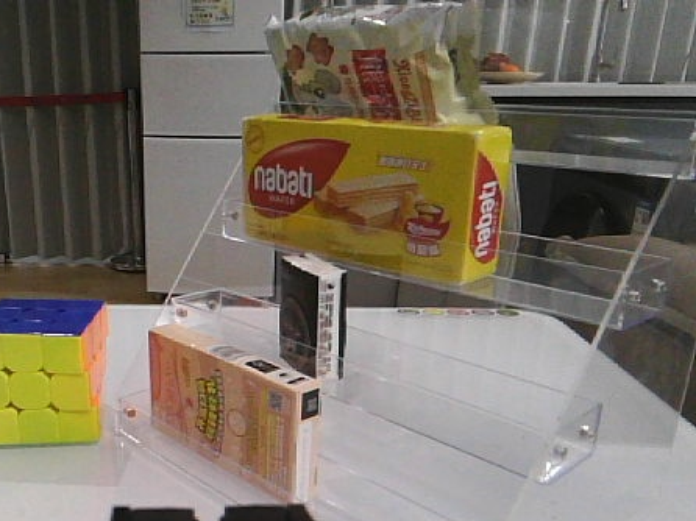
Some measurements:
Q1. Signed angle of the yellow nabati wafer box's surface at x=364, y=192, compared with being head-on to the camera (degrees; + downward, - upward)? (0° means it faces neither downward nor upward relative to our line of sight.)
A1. 9

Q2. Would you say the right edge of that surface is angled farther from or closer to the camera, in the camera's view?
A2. Closer to the camera

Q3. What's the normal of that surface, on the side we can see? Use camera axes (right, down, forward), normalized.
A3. [-0.64, 0.18, -0.75]

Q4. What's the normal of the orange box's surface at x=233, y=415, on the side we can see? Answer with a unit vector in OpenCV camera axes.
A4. [-0.64, 0.16, -0.75]

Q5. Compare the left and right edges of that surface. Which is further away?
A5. The left edge

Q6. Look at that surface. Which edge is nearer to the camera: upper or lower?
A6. The upper edge

